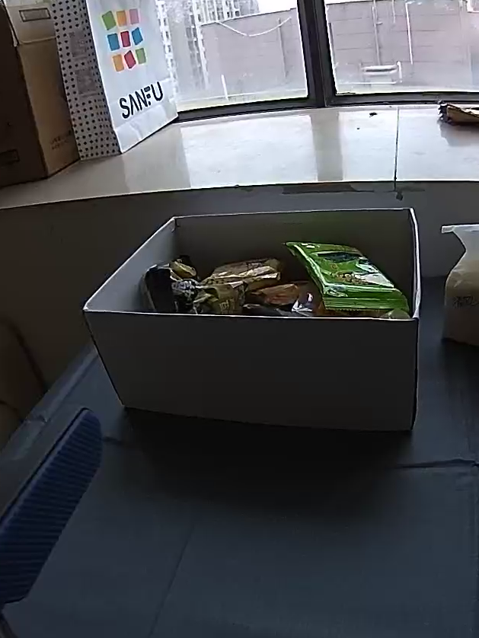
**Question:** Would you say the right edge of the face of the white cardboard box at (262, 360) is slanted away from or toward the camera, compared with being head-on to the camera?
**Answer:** toward

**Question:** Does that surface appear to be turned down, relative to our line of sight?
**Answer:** yes

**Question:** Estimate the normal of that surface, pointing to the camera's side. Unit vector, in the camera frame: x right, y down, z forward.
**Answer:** x=-0.29, y=0.58, z=-0.76

